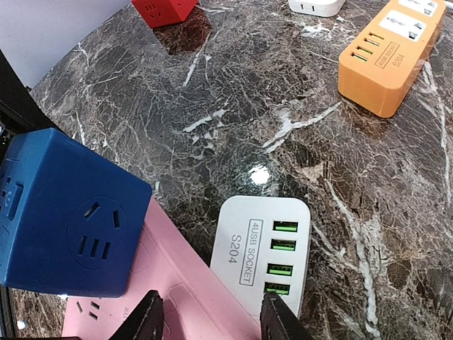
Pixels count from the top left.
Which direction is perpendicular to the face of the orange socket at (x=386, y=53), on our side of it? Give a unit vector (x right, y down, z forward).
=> (-0.32, -0.40, -0.86)
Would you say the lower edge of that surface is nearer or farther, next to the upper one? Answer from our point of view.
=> nearer
